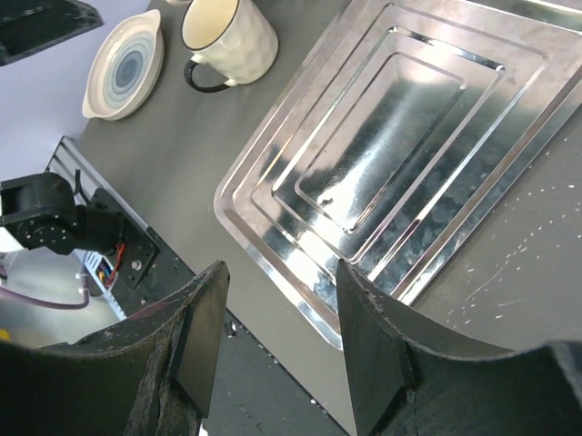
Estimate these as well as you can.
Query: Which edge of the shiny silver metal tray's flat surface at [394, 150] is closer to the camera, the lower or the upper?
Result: lower
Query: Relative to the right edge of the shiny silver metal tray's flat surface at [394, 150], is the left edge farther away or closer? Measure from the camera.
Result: farther away
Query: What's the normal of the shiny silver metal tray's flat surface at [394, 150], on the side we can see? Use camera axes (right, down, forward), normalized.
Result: (-0.52, -0.21, -0.83)
